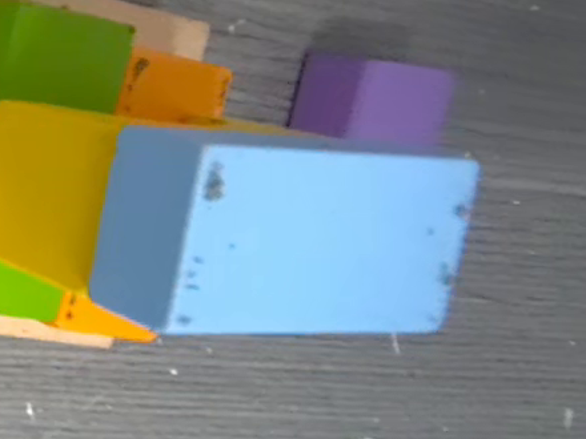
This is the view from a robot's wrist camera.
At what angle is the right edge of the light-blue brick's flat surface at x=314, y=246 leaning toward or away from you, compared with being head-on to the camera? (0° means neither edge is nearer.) 58° away from me.
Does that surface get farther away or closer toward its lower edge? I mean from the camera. Farther away.
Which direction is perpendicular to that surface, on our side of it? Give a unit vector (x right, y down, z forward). (0.81, 0.25, -0.53)
